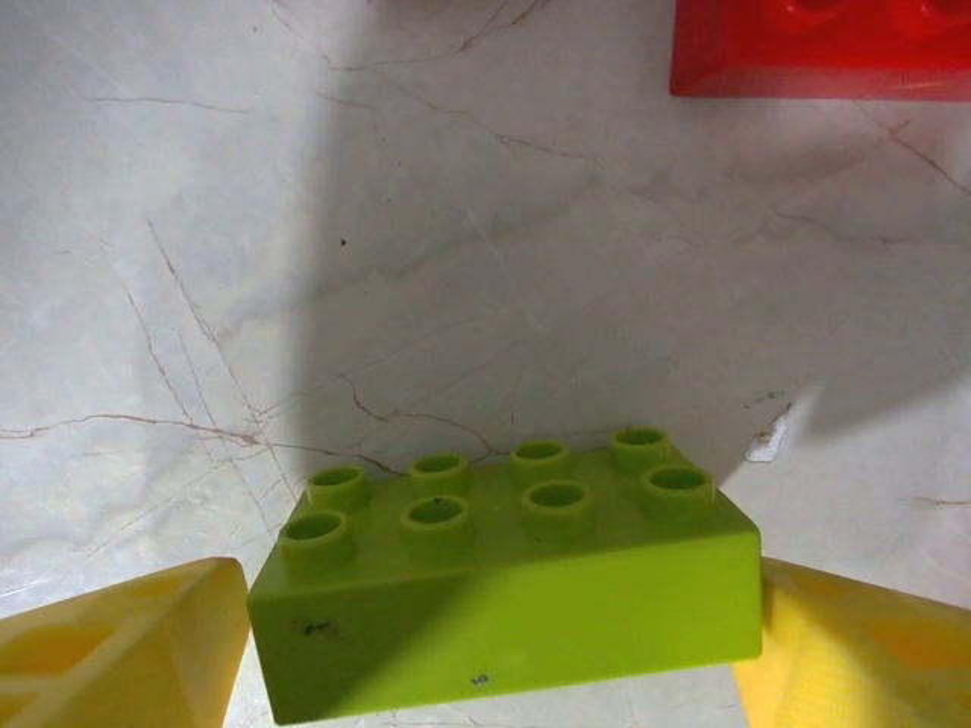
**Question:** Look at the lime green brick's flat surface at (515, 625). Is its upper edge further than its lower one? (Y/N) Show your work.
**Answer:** Normal (right, down, forward): (0.06, 0.17, -0.98)
Result: N

